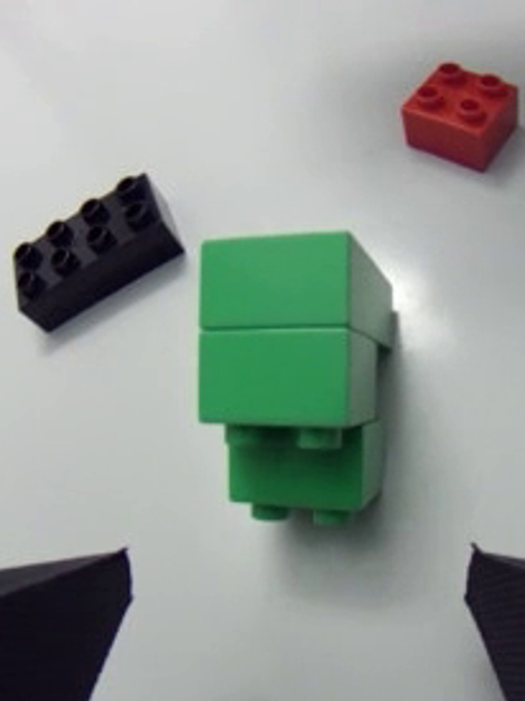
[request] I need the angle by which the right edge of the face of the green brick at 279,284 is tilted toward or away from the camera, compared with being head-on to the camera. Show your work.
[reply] Normal (right, down, forward): x=-0.35, y=-0.05, z=-0.93
Result: 19° toward
